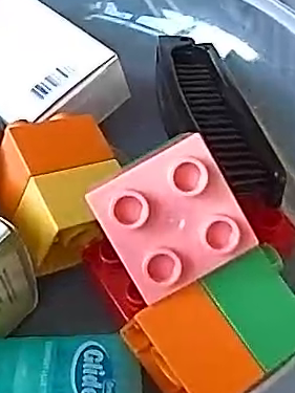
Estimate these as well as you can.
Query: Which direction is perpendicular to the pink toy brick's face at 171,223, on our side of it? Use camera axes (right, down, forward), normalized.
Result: (0.03, 0.06, -1.00)
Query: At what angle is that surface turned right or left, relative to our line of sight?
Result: 4° right
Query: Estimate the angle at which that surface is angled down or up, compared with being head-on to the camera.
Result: 6° down
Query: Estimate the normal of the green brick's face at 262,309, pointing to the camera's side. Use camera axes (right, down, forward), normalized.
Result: (0.16, -0.33, -0.93)
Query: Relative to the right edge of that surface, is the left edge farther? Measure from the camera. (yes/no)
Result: no
